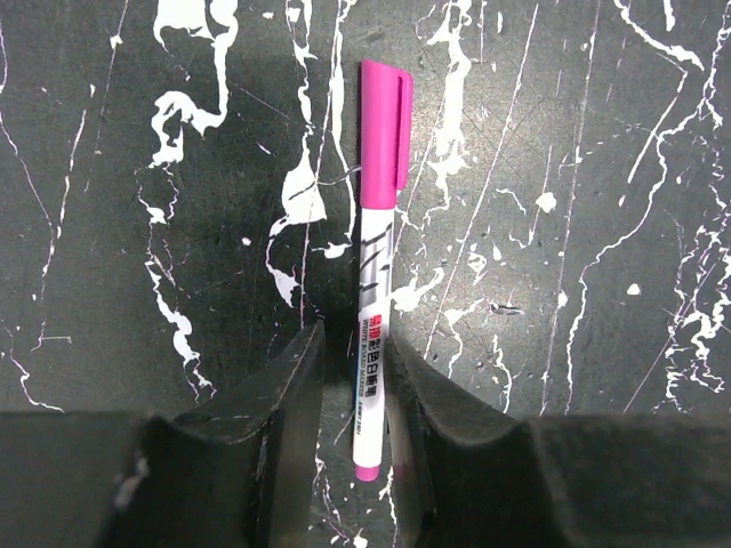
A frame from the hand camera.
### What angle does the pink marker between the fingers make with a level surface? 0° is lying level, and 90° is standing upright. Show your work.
Ends: lower (364, 480); upper (388, 61)
Axis, upper to lower (right, down, forward): [-0.05, 0.96, 0.27]
Up: [0.09, 0.29, -0.95]
Result: 1°.

